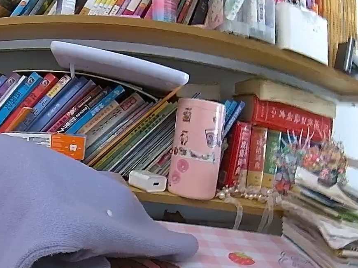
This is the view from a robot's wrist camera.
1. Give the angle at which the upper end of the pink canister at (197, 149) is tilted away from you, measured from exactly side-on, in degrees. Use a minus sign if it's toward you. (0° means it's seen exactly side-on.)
-2
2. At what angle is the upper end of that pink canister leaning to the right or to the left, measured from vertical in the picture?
Right by 7 degrees.
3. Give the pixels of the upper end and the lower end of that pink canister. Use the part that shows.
(202, 99) and (190, 198)
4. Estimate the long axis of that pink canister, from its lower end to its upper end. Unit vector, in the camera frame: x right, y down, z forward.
x=0.13, y=-0.99, z=0.01
